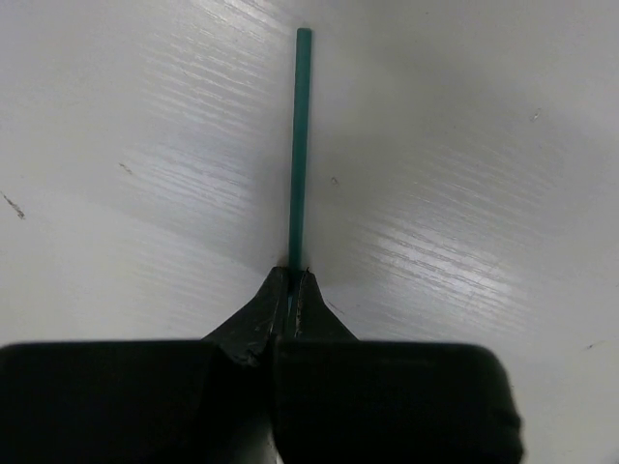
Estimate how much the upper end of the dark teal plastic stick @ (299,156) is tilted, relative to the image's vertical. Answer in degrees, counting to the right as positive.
2
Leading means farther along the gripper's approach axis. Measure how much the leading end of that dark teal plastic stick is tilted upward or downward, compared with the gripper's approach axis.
71° upward
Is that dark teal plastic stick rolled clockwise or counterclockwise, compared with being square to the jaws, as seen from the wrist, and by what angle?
3° clockwise
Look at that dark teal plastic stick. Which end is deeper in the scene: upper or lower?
the lower end
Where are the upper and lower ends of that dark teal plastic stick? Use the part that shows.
(304,28) and (294,270)
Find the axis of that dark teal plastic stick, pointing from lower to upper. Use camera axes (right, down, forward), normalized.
(0.05, -0.85, -0.52)
